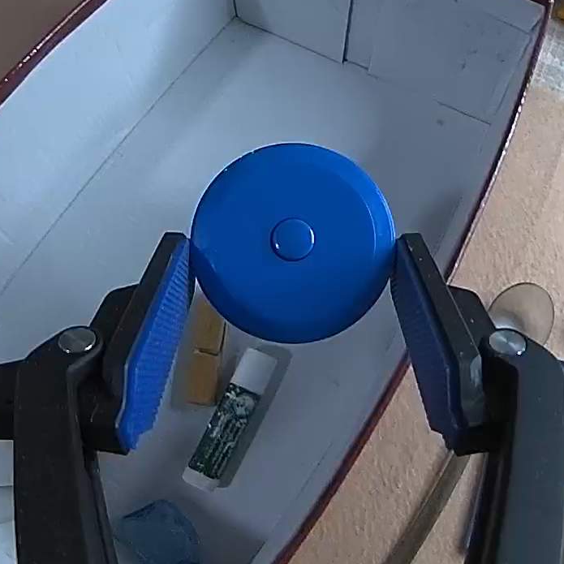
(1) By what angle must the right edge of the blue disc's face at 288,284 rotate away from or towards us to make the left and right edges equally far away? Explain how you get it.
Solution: Normal (right, down, forward): x=-0.08, y=0.00, z=-1.00
Result: Turn it 4° away from us.
